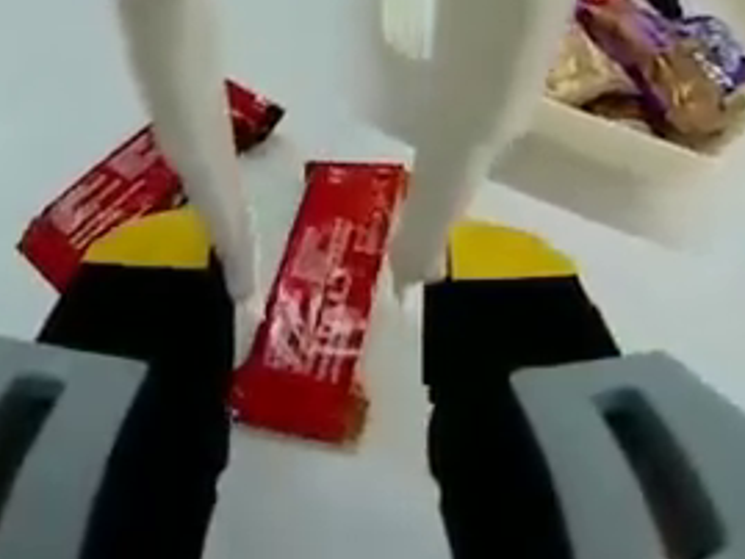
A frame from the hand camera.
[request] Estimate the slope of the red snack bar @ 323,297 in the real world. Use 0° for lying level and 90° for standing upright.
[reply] 2°
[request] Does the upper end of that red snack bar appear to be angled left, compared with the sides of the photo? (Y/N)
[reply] N
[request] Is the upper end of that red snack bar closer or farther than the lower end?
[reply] farther
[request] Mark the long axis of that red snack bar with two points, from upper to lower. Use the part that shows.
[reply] 358,156 and 285,435
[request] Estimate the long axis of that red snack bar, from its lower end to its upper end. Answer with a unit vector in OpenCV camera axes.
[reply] (0.17, -0.90, 0.41)
